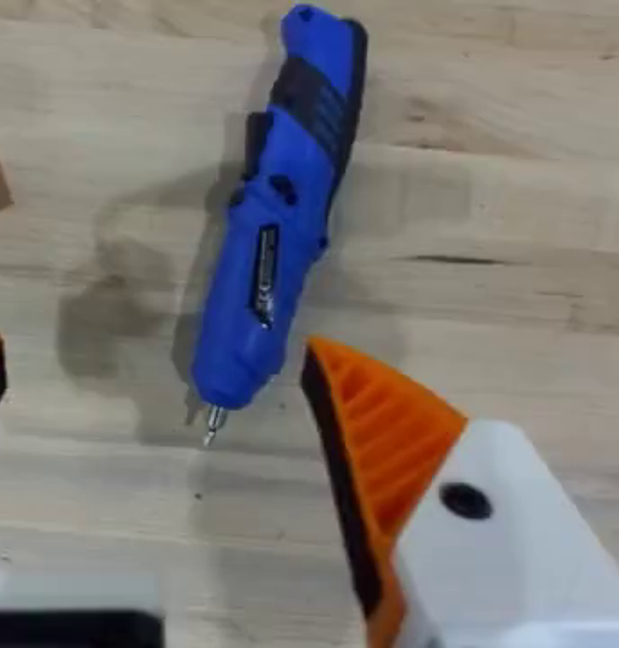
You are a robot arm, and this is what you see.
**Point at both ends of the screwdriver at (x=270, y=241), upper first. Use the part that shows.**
(x=339, y=12) and (x=208, y=446)

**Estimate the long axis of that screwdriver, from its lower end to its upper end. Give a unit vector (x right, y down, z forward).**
x=0.29, y=-0.96, z=-0.02

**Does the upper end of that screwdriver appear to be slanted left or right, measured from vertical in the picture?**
Right.

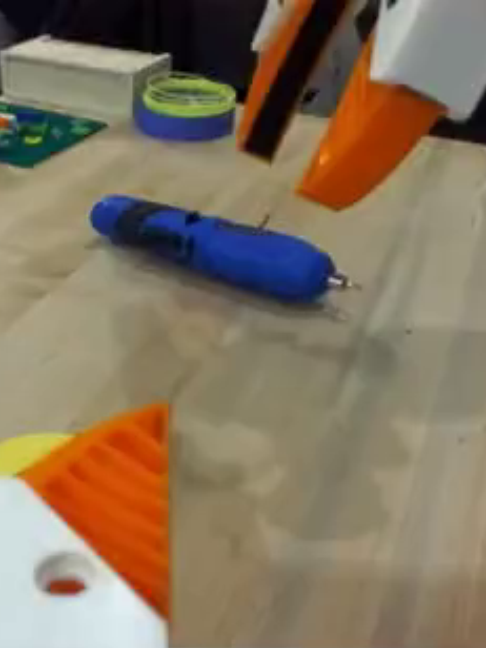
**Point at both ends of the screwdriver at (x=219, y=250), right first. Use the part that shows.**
(x=348, y=291) and (x=92, y=209)

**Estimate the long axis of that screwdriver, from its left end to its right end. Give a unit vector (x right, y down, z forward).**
x=0.87, y=0.32, z=-0.38

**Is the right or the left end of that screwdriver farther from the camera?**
Left.

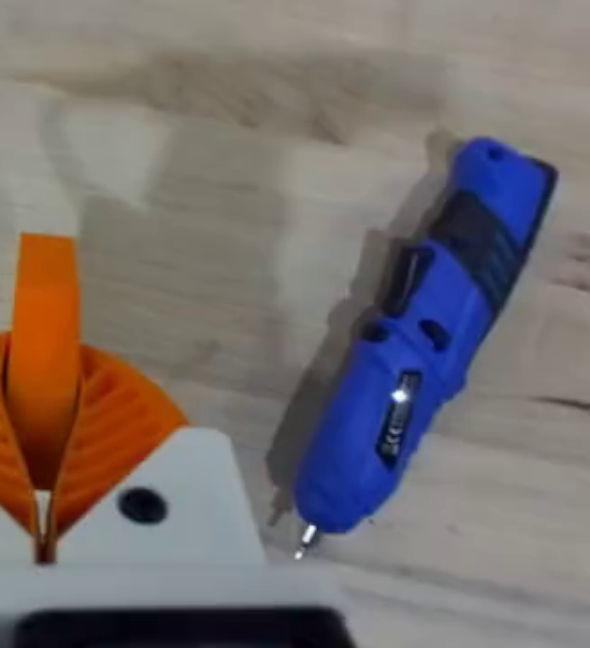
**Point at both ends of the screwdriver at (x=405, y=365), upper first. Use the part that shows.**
(x=527, y=148) and (x=296, y=559)

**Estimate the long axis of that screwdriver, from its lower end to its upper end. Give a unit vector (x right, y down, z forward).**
x=0.43, y=-0.90, z=-0.08

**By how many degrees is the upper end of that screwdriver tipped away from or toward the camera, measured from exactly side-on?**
4° toward.

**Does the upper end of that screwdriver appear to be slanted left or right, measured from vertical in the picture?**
Right.

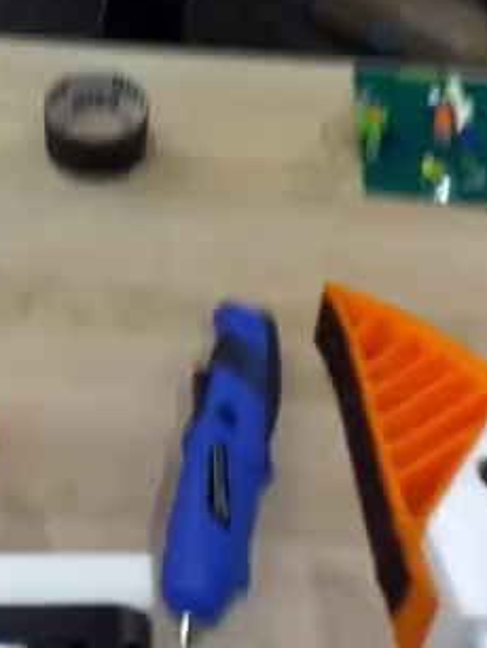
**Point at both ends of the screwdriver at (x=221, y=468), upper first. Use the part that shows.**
(x=255, y=307) and (x=185, y=647)

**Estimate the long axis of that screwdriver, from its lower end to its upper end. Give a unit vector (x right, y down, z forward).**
x=0.17, y=-0.80, z=0.58

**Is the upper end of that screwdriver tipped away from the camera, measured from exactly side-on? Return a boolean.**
True

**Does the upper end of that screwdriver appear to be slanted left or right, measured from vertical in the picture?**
Right.

